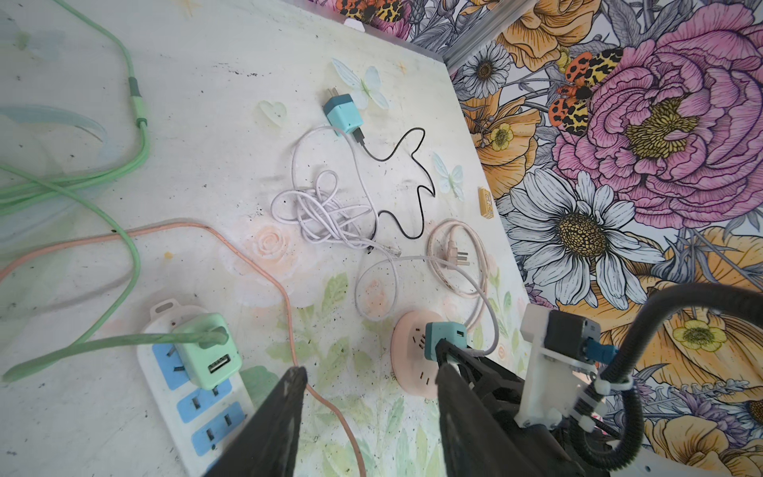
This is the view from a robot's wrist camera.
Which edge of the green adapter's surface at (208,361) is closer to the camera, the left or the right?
Left
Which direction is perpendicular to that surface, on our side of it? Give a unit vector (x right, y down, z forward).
x=0.71, y=-0.17, z=-0.69
